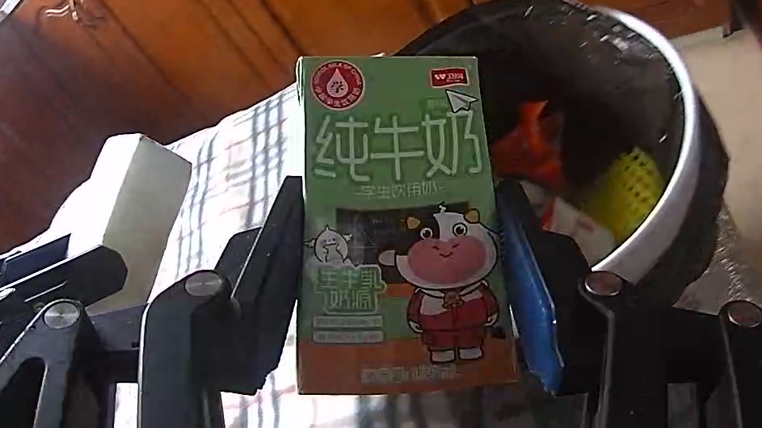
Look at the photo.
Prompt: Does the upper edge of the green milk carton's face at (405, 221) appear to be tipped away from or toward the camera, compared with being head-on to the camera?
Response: Away from the camera.

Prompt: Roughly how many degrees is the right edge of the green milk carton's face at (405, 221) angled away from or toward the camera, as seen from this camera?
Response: 6° away from the camera.

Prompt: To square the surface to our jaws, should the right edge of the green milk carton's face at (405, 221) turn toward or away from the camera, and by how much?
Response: Turn it 4° toward the camera.

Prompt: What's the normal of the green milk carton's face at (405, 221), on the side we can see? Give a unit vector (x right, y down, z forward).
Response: (0.05, -0.17, -0.98)

